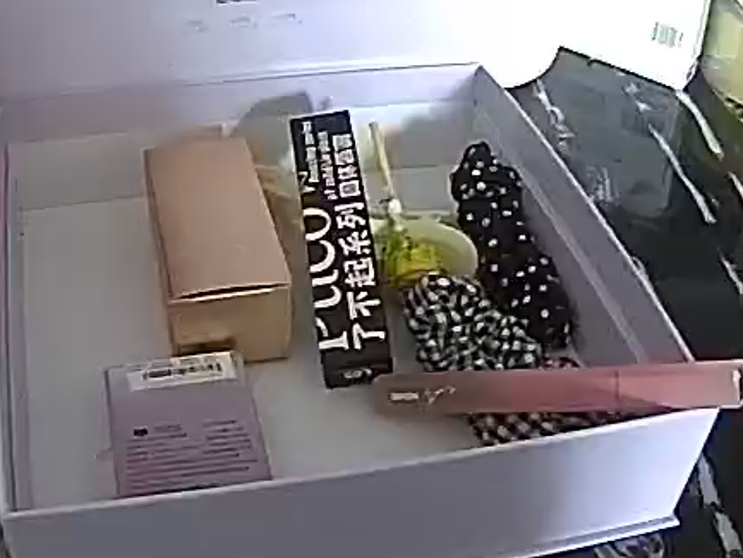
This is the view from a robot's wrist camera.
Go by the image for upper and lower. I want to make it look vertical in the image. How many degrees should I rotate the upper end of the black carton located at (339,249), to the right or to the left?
turn it 8 deg right
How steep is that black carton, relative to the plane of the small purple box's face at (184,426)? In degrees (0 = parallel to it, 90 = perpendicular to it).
17 deg
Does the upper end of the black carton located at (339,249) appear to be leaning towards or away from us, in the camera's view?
away
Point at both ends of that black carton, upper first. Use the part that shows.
(318,112) and (358,387)
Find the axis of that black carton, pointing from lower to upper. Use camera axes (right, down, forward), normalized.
x=-0.13, y=-0.84, z=0.53
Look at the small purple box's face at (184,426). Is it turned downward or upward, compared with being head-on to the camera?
up
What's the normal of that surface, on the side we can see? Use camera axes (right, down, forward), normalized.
x=0.09, y=-0.77, z=-0.63
